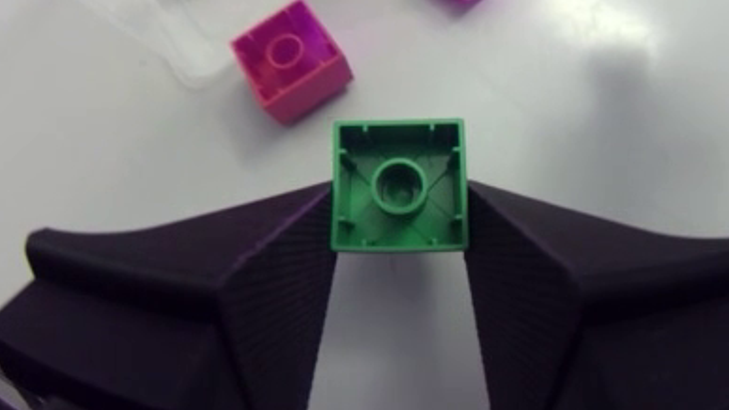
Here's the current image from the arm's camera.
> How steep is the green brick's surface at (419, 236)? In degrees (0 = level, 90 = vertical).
3°
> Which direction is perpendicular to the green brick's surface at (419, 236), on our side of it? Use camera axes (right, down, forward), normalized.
x=-0.13, y=-0.16, z=-0.98
